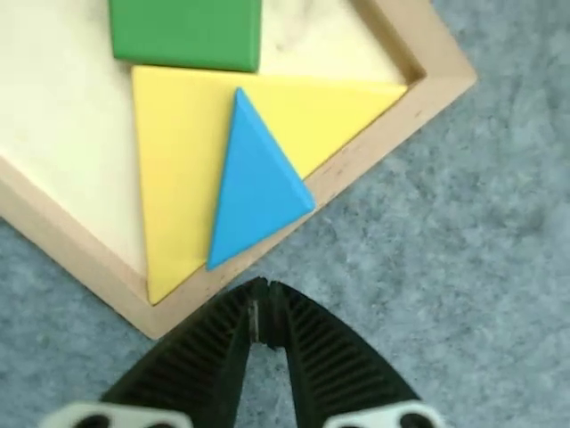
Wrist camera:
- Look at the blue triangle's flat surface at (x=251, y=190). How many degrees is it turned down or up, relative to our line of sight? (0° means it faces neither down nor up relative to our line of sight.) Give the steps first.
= Normal (right, down, forward): (-0.08, 0.35, -0.93)
Result: Down by 17°.
